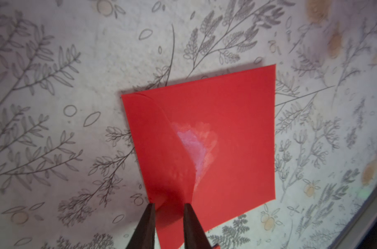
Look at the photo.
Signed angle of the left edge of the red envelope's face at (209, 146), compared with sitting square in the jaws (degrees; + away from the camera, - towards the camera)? -17
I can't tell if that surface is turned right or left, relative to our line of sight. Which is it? right
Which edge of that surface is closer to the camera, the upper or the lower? the upper edge
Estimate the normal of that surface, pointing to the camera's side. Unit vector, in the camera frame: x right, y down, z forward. [0.40, 0.13, -0.91]
